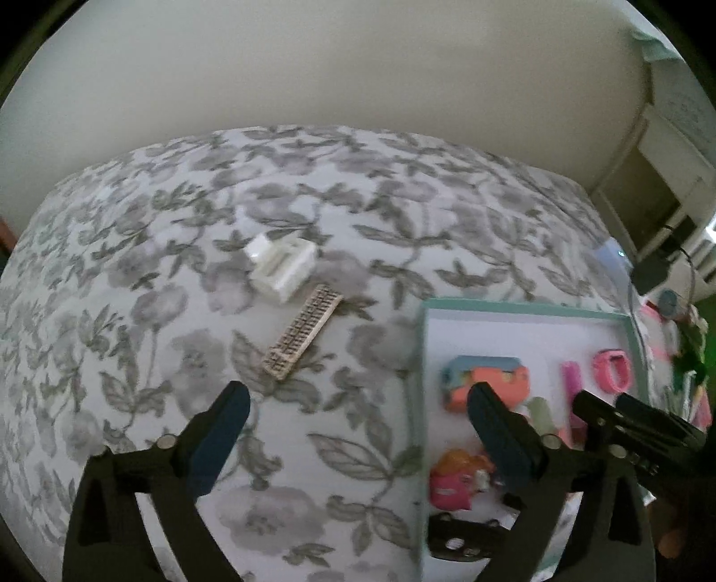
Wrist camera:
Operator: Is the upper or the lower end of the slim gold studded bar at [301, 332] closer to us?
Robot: lower
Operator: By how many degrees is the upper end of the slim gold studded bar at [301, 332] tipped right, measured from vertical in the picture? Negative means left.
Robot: 36
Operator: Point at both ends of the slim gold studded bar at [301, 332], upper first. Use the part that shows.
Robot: [333, 288] and [270, 375]
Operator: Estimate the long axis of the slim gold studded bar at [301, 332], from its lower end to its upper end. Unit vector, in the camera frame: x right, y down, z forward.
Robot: [0.50, -0.72, 0.47]
